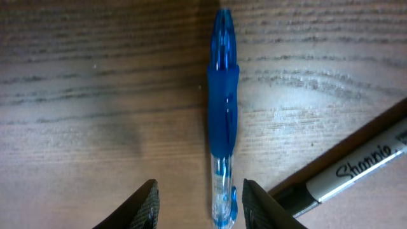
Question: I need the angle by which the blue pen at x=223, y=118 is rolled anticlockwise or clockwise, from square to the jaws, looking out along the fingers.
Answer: anticlockwise by 3 degrees

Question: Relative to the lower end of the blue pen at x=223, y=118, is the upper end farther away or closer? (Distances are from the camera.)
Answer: closer

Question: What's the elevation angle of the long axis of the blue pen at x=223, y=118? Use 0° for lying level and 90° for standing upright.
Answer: 3 degrees

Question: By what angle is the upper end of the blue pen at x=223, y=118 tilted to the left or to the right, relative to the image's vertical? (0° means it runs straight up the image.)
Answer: 0 degrees

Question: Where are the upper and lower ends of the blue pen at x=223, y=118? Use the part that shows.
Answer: x=223, y=9 and x=222, y=228

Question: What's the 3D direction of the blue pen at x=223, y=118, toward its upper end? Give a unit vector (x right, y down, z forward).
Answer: x=-0.05, y=-0.83, z=-0.55

